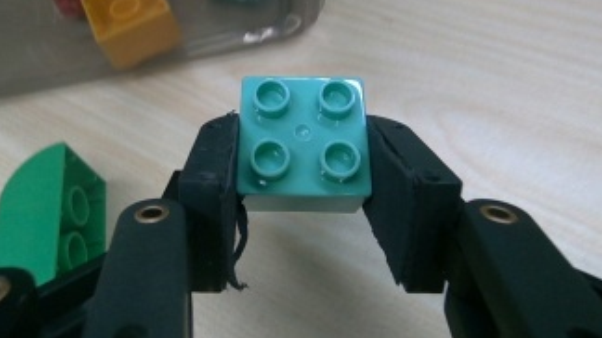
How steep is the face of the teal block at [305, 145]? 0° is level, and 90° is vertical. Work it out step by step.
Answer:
Normal (right, down, forward): (0.01, -0.36, -0.93)
Up: (-0.02, -0.44, -0.90)
Result: 5 deg
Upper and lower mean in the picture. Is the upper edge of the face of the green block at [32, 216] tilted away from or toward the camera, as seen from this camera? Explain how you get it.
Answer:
Normal (right, down, forward): (-0.03, -0.44, -0.90)
Result: Away
